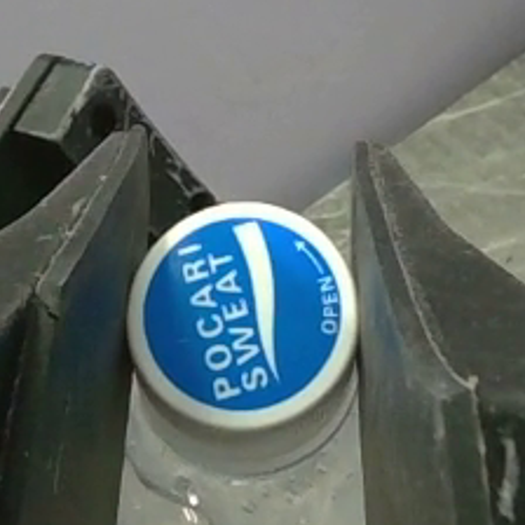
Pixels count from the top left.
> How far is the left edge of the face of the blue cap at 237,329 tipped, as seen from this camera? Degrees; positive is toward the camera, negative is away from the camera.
-4
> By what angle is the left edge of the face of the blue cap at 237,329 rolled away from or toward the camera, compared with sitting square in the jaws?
Away by 1°
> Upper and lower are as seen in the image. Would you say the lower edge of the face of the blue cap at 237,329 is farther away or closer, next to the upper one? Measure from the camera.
Closer
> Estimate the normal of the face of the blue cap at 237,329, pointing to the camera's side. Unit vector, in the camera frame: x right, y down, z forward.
x=-0.05, y=-0.30, z=-0.95
